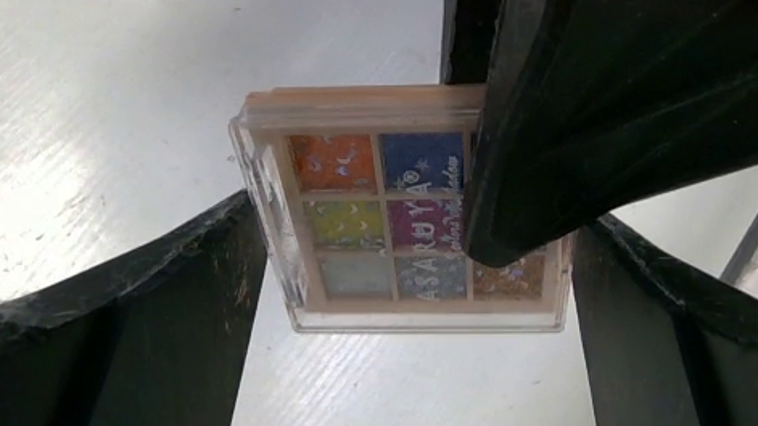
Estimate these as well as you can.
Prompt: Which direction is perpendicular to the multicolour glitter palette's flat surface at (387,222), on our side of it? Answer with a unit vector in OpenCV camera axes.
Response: x=-0.08, y=0.63, z=-0.77

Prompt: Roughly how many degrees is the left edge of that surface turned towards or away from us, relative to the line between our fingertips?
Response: 0 degrees

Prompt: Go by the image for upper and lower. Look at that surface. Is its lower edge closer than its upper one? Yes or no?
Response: No

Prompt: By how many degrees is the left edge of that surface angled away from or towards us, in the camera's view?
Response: Away by 6 degrees

